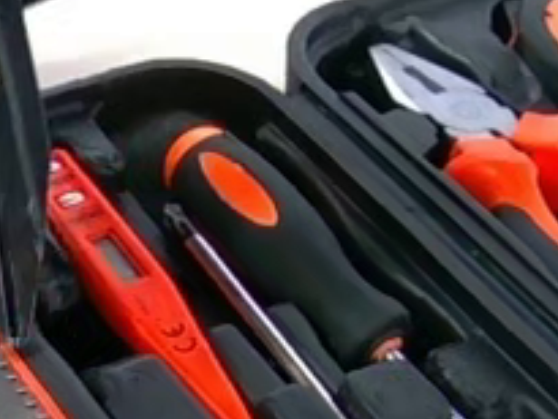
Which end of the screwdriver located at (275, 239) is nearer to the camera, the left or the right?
The right end.
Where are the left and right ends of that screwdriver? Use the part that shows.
(148, 116) and (402, 364)
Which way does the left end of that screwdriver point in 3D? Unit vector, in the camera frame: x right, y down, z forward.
(-0.60, -0.58, 0.55)
